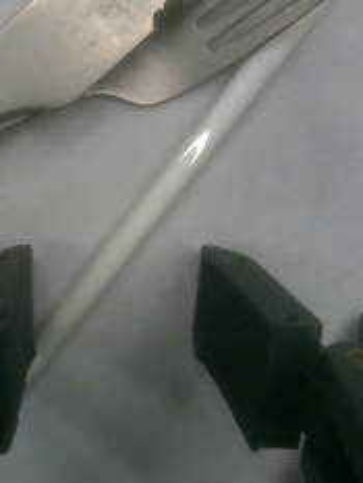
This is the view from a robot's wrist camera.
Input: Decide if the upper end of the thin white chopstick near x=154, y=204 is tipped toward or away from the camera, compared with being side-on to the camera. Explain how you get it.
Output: Ends: upper x=310, y=2; lower x=22, y=374
Axis, lower to upper (right, down, forward): x=0.60, y=-0.79, z=0.12
Result: Away from the camera.
